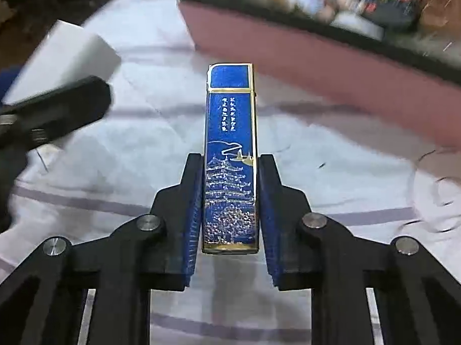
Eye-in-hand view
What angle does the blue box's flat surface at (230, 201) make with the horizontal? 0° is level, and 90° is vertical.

14 degrees

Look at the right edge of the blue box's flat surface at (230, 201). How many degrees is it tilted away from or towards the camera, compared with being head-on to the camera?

1 degree towards

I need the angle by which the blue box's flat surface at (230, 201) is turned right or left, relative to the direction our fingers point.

3 degrees left

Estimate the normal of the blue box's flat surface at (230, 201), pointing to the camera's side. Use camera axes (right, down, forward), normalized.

(-0.03, -0.20, -0.98)

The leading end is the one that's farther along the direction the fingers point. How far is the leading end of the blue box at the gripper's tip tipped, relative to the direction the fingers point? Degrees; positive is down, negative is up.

-45

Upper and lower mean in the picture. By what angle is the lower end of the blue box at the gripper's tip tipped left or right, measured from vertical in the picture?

0 degrees

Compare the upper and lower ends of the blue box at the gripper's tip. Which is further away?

upper

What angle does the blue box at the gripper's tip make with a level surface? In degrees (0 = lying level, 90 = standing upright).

7 degrees

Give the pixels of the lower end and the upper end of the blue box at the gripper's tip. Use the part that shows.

(230, 253) and (228, 63)

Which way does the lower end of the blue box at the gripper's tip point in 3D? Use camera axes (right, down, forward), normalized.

(0.01, 0.97, -0.24)

